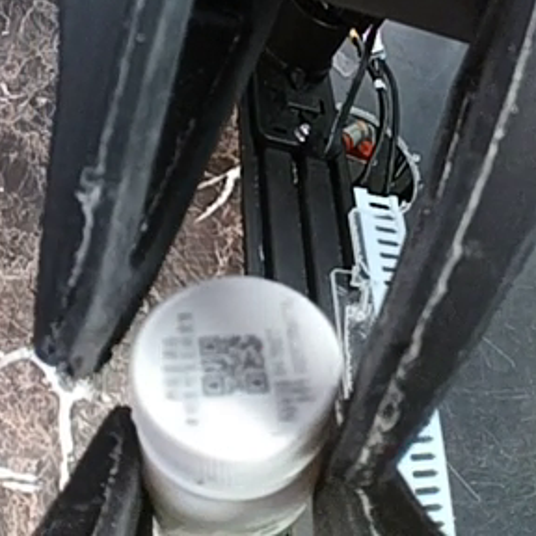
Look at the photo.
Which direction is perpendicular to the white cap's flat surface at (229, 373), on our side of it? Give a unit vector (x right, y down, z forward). x=0.07, y=-0.59, z=-0.81
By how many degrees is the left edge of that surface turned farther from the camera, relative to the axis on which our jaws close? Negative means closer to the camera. -2
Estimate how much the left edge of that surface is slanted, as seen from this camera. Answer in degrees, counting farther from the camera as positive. -2
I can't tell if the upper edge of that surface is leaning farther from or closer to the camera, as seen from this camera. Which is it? farther from the camera
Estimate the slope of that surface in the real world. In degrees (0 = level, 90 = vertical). 22 deg
